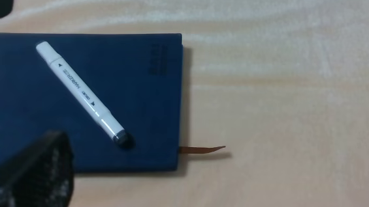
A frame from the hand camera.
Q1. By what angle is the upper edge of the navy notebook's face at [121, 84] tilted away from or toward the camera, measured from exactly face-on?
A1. Away by 32°

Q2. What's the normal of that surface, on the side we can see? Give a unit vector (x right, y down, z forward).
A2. x=-0.05, y=-0.48, z=-0.87

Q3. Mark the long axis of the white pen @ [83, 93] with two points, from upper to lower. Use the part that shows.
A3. [39, 43] and [124, 142]

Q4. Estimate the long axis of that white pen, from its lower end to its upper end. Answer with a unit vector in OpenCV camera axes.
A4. x=-0.65, y=-0.64, z=0.41

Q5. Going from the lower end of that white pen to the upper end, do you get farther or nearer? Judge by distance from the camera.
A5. Farther

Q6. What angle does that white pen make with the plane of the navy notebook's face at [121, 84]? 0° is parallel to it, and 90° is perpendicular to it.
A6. 1°

